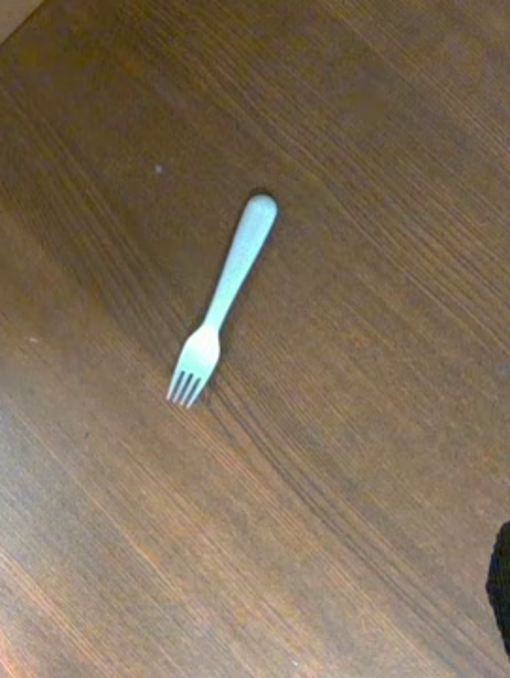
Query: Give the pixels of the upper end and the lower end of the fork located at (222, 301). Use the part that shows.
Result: (266, 195) and (179, 405)
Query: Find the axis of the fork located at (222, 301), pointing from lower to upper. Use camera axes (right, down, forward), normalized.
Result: x=0.38, y=-0.92, z=0.09
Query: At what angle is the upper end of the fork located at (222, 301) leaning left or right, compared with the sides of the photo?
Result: Right by 23 degrees.
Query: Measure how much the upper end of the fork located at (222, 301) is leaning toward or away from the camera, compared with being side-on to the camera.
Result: Away by 7 degrees.
